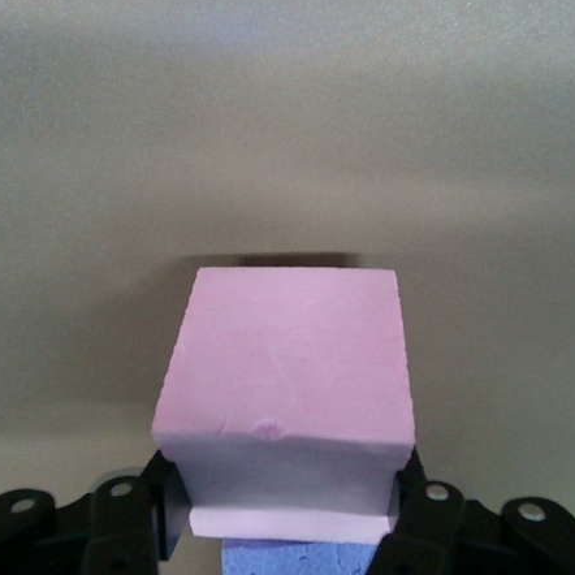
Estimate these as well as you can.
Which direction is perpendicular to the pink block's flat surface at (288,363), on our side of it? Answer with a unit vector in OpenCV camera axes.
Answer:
(-0.04, -0.66, -0.75)
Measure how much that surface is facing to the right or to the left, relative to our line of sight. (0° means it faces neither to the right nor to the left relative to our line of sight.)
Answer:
Left by 3 degrees.
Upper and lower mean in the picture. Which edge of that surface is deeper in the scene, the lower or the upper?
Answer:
Upper.
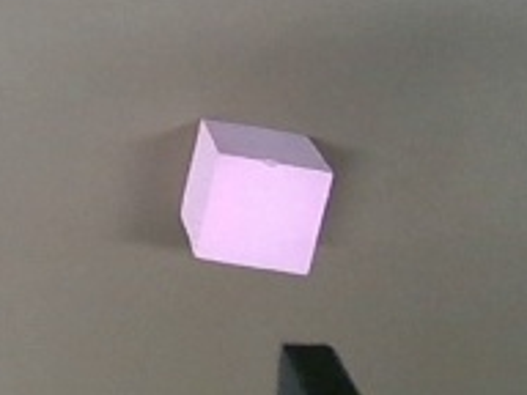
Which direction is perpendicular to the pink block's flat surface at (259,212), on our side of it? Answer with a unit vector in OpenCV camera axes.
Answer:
(0.18, 0.36, -0.91)
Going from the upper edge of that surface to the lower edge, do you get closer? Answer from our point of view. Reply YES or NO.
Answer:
NO
